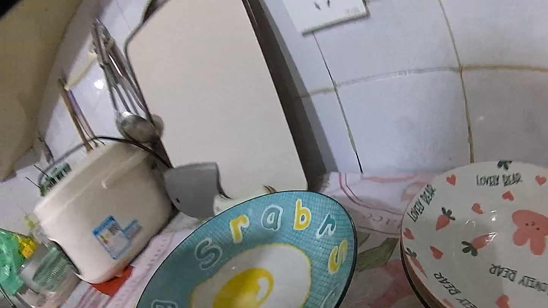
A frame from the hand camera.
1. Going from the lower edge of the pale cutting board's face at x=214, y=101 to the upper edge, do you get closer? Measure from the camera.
Yes.
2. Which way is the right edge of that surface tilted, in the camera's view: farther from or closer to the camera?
Closer.
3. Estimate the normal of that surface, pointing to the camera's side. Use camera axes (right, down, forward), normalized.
x=-0.54, y=0.32, z=-0.78
